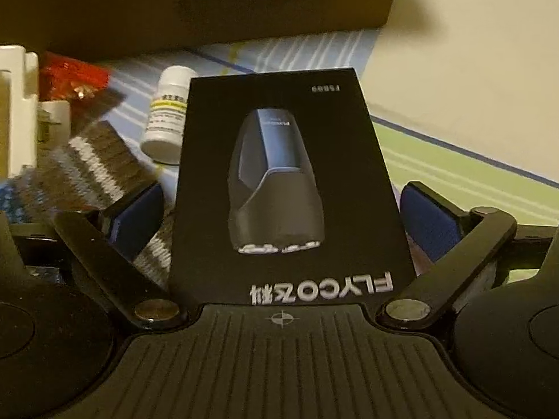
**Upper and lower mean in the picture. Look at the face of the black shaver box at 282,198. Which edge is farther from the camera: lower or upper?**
the upper edge

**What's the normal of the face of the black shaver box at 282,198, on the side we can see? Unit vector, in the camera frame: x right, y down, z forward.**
(-0.04, -0.55, -0.84)

